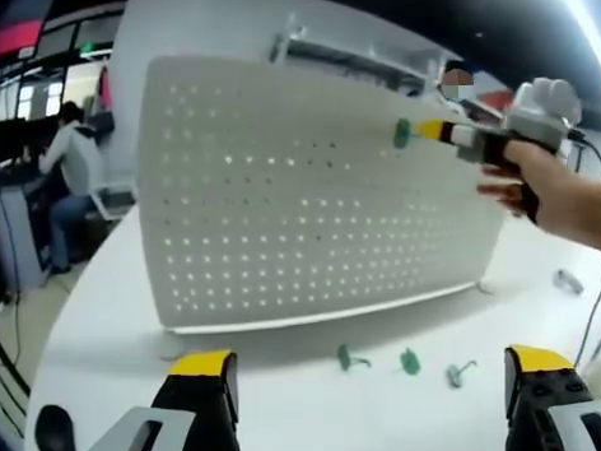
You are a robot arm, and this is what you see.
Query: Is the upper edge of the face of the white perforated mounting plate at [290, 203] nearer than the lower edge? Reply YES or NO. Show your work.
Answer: Normal (right, down, forward): [0.28, 0.37, -0.88]
Result: YES
